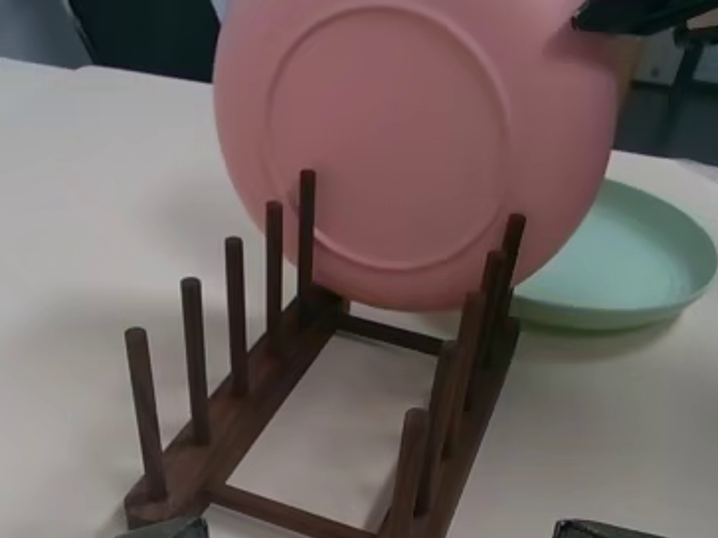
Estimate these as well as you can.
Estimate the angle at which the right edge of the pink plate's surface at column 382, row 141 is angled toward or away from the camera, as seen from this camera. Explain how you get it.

Normal (right, down, forward): (-0.30, 0.46, -0.84)
Result: toward by 17°

